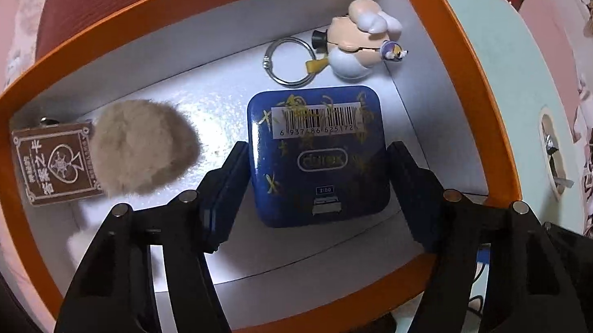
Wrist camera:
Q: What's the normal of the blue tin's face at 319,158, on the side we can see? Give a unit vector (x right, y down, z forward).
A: [0.02, 0.01, -1.00]
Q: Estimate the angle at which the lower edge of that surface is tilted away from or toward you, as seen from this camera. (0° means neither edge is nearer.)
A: 2 degrees toward
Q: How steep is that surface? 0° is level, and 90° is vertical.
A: 3 degrees
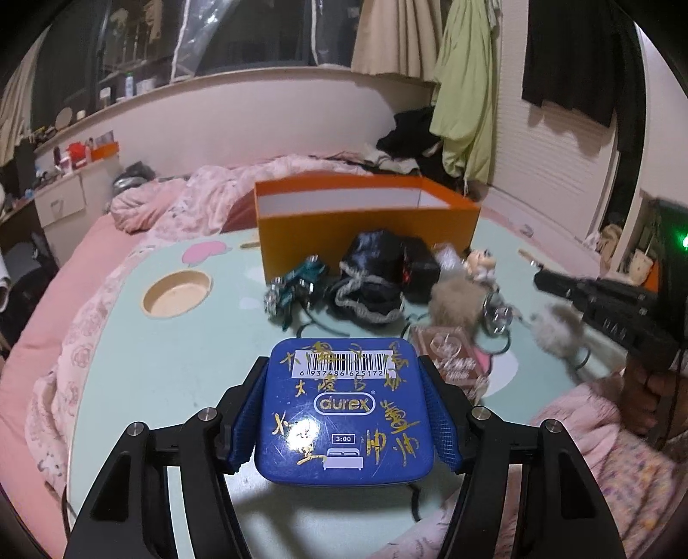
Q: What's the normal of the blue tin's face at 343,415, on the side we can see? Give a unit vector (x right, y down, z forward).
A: [0.00, -0.74, -0.67]
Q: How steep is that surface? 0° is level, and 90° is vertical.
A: 8 degrees
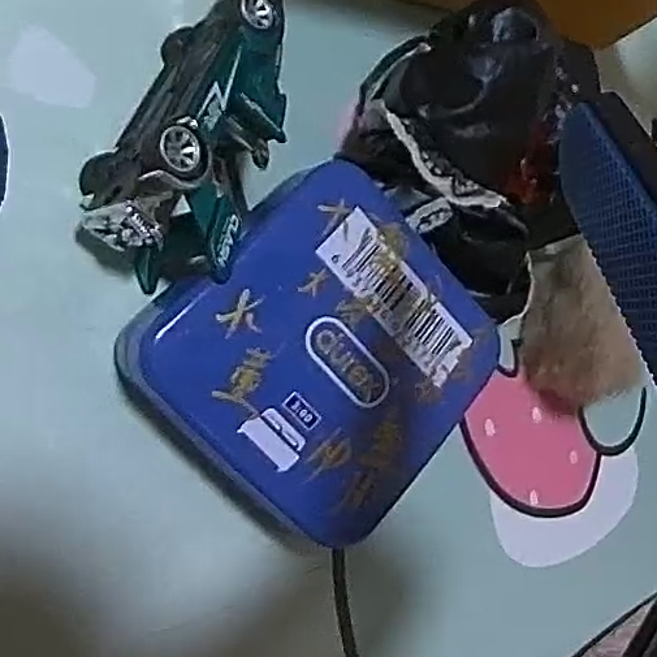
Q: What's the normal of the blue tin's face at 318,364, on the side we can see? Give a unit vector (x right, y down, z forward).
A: [0.59, -0.10, -0.80]
